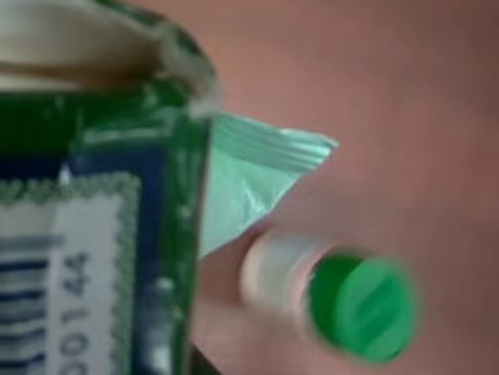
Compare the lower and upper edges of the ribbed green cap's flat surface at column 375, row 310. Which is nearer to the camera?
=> upper
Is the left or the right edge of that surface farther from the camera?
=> right
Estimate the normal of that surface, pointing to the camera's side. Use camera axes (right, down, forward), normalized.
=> (0.66, 0.09, -0.74)
